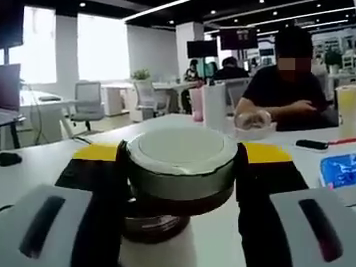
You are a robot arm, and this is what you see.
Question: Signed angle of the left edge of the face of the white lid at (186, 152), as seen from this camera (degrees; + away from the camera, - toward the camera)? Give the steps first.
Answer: Normal (right, down, forward): [0.00, -0.83, -0.55]
Result: -1

